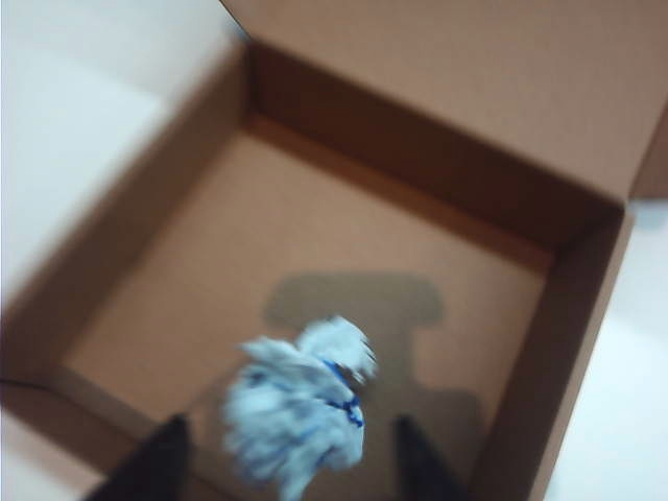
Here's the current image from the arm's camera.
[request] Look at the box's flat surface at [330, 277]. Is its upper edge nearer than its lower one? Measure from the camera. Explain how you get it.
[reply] Normal (right, down, forward): [0.02, -0.35, -0.94]
Result: nope
